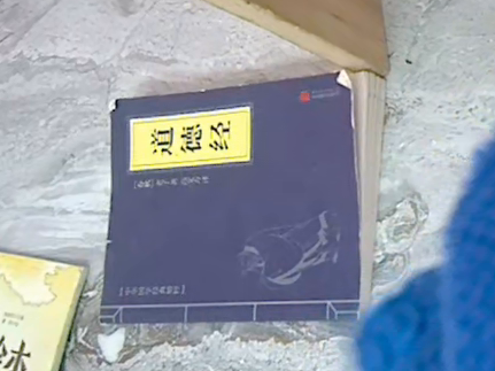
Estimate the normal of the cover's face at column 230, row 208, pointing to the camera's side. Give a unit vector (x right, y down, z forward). (-0.67, -0.13, -0.73)
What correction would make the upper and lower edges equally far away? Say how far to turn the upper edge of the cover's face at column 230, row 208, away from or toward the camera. Turn it 9 deg toward the camera.
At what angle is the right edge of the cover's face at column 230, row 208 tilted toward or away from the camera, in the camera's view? 44 deg toward.
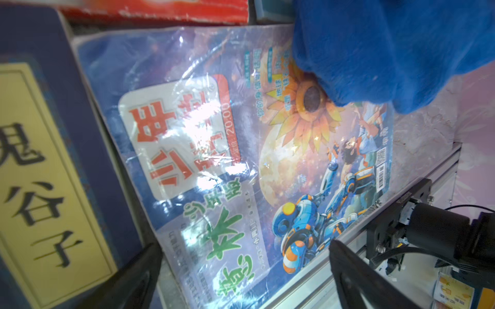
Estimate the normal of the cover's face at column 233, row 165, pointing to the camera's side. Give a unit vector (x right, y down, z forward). (0.50, 0.22, -0.84)
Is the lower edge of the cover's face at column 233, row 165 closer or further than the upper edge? Further.
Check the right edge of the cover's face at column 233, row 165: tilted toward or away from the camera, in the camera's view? Away.
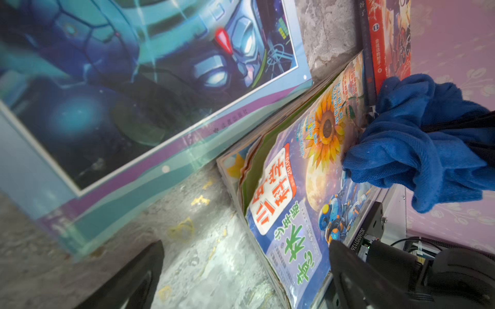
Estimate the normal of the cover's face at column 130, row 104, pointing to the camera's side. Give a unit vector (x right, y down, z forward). (0.62, 0.15, -0.77)
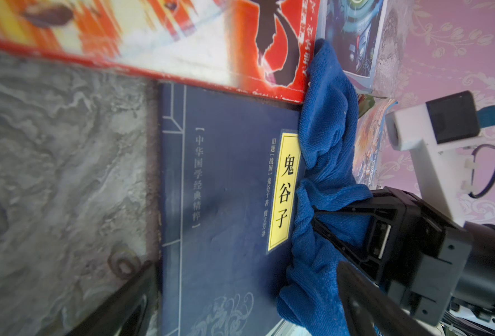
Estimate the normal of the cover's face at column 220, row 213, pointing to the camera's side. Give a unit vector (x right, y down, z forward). (0.69, 0.21, -0.70)
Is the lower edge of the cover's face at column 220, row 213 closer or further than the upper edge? Further.
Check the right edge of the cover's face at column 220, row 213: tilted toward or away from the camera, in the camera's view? Away.
